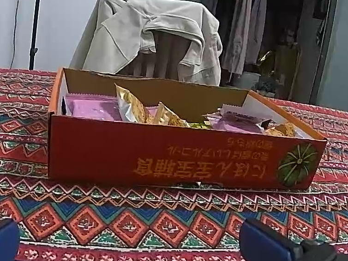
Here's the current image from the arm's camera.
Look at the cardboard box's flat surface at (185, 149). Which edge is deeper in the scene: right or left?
Right
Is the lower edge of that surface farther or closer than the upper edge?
Farther
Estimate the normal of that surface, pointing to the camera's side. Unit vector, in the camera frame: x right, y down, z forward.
[0.25, 0.41, -0.88]
